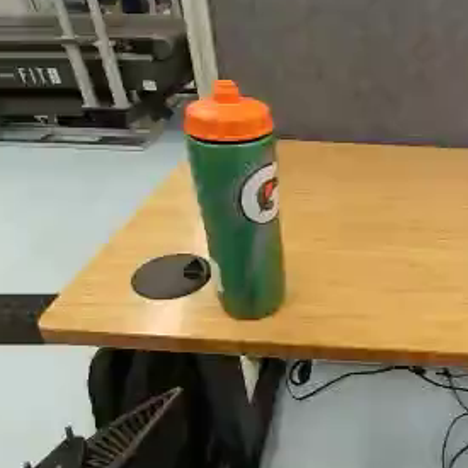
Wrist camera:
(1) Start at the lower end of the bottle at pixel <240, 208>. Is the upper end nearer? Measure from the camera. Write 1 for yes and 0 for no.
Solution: 1
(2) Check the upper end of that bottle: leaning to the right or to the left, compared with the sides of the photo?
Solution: to the left
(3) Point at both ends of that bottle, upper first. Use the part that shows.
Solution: <222, 79> and <257, 319>
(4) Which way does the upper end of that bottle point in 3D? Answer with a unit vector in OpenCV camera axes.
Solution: x=-0.12, y=-0.88, z=-0.46
